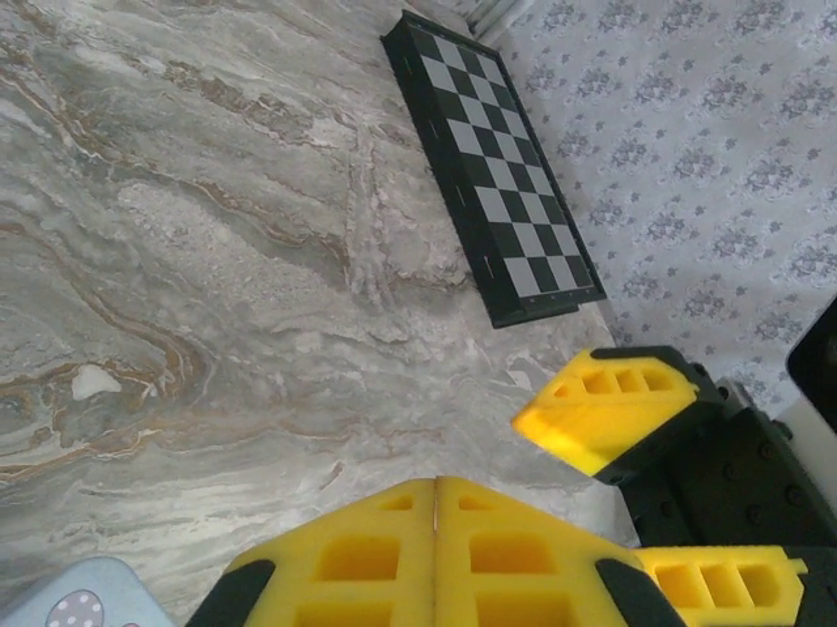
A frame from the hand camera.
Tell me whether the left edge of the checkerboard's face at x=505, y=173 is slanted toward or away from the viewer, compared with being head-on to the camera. toward
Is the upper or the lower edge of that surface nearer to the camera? lower
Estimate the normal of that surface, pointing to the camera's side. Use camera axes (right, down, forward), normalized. (0.64, -0.37, -0.67)
